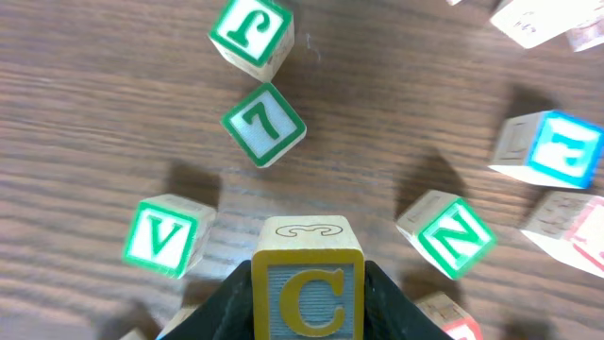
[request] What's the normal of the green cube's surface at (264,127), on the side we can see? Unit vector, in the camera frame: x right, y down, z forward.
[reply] (-0.01, 0.01, -1.00)
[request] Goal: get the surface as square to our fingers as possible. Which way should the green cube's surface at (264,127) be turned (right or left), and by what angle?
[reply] 0°.
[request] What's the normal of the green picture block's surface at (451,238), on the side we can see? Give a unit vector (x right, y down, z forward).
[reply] (-0.01, 0.02, -1.00)
